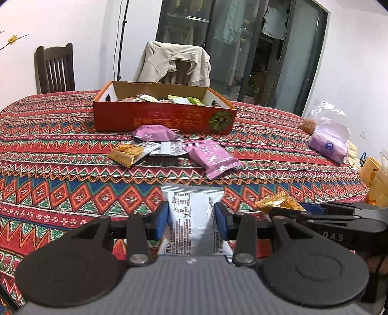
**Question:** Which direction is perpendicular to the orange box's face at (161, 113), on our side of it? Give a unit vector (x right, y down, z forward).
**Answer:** x=0.24, y=0.60, z=-0.76

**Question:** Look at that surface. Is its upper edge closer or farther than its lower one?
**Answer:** closer

